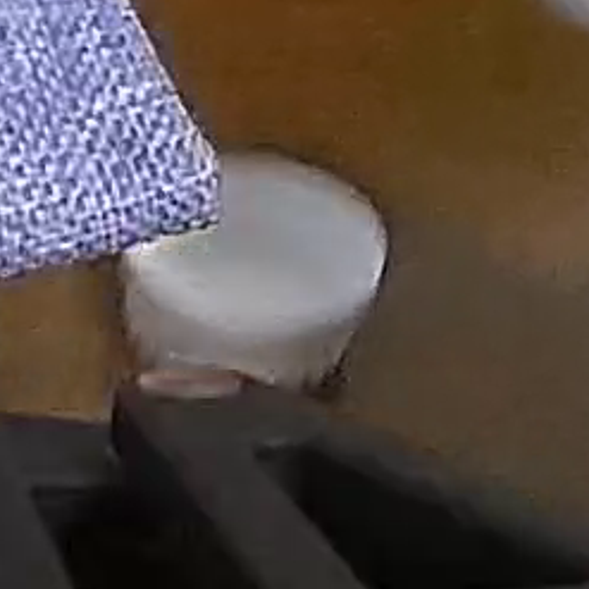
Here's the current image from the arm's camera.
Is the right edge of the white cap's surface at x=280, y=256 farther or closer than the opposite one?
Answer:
farther
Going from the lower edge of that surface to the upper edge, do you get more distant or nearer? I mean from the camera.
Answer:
more distant
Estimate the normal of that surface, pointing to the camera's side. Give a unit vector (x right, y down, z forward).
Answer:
[0.24, -0.72, -0.66]
